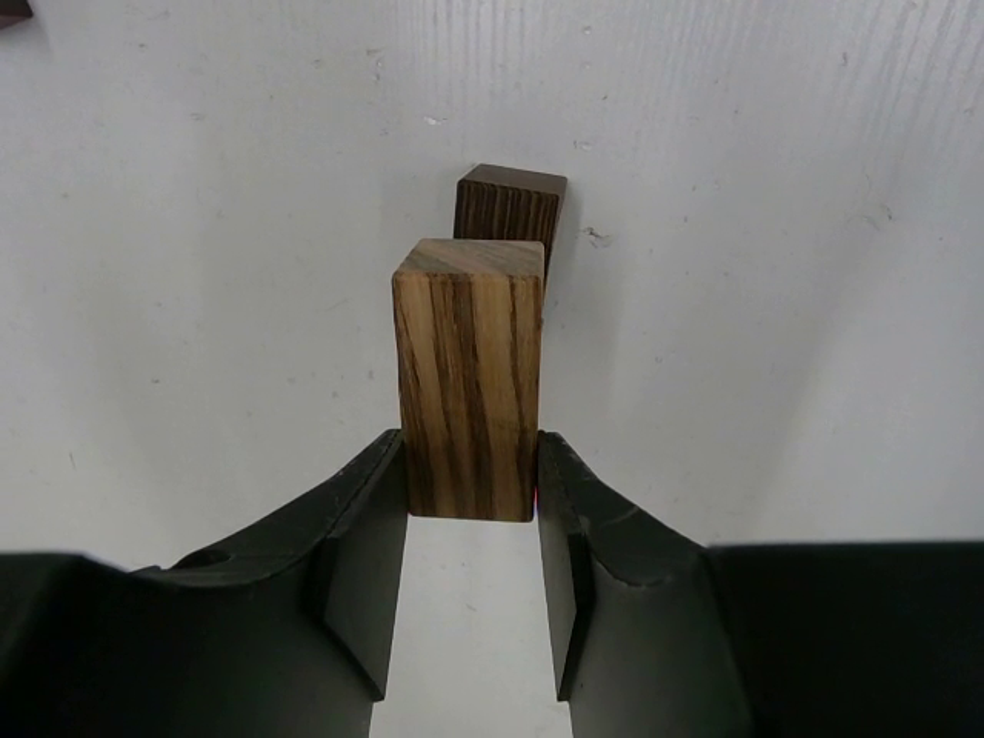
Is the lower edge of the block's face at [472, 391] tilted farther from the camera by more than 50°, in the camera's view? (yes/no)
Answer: no
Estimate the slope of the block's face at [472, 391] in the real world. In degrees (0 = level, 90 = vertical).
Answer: 7°
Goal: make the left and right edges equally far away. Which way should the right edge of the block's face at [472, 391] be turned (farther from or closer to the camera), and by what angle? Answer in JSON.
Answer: {"turn": "farther", "degrees": 6}
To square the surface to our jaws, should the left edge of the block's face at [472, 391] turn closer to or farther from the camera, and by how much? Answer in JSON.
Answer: {"turn": "closer", "degrees": 4}
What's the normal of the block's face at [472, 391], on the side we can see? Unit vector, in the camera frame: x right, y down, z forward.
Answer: x=-0.07, y=0.43, z=-0.90
